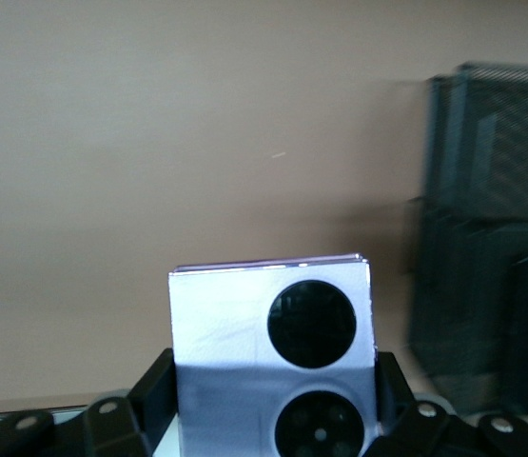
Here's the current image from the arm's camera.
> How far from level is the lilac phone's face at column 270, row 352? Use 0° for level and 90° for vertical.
15°
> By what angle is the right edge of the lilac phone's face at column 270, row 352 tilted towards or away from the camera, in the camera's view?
6° towards
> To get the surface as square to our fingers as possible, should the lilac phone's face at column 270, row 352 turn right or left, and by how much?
Turn it 1° right
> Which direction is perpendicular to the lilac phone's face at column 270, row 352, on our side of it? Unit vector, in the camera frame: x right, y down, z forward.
x=-0.13, y=-0.02, z=-0.99
